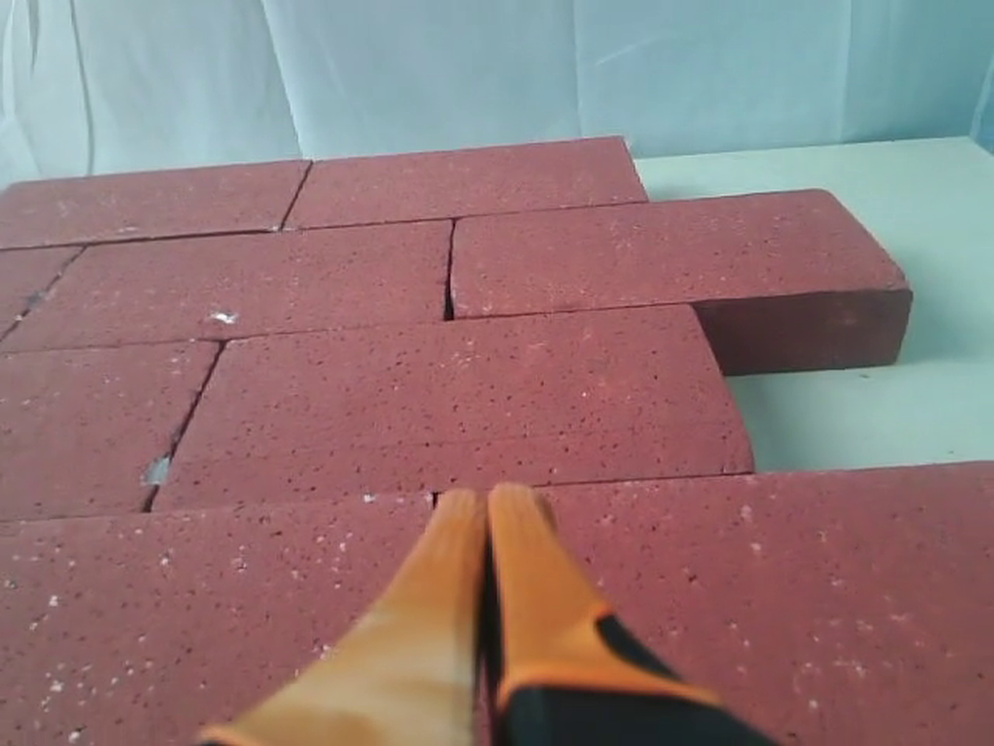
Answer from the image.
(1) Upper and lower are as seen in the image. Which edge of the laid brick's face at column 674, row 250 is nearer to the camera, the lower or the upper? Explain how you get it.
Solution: Normal (right, down, forward): x=-0.08, y=-0.79, z=-0.61
Result: Lower.
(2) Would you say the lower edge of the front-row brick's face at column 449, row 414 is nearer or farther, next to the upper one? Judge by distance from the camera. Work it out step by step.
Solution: Normal (right, down, forward): x=-0.08, y=-0.79, z=-0.61
Result: Nearer.
